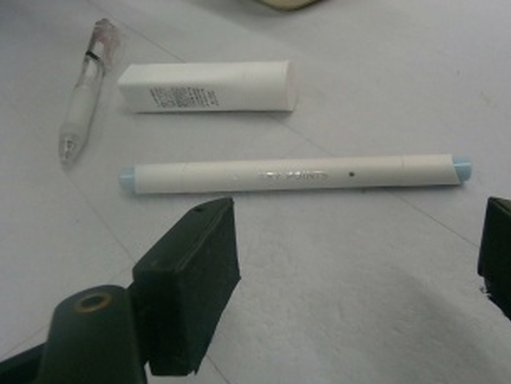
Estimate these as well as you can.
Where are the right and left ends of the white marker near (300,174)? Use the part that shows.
(469,169) and (119,180)
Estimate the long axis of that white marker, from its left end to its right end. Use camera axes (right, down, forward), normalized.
[0.98, -0.03, -0.21]
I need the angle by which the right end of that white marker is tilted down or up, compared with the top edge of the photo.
2° up
